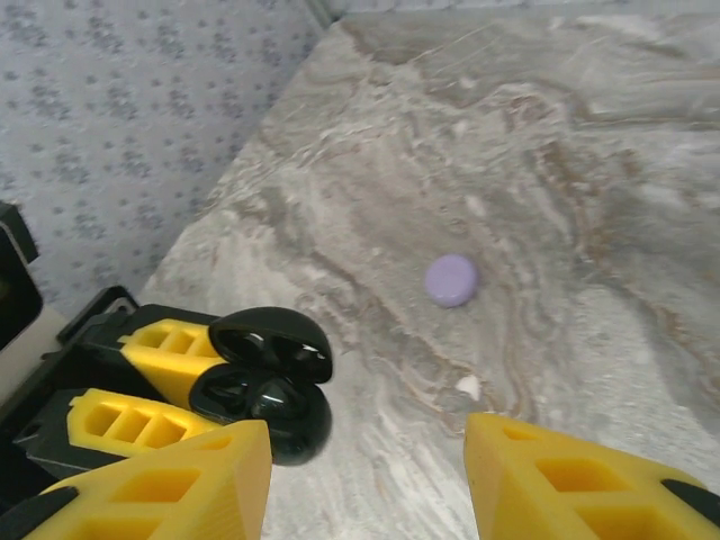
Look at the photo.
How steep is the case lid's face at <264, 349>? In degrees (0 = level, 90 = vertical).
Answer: 46°
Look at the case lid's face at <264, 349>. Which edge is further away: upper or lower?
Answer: The lower edge
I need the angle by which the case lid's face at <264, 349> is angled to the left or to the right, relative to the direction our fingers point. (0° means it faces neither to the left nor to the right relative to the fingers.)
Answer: 16° to the left
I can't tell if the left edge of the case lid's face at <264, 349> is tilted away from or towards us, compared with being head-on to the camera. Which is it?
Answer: Away from us
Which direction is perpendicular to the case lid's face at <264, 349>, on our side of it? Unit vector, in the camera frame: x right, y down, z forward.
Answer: [-0.27, 0.30, -0.91]
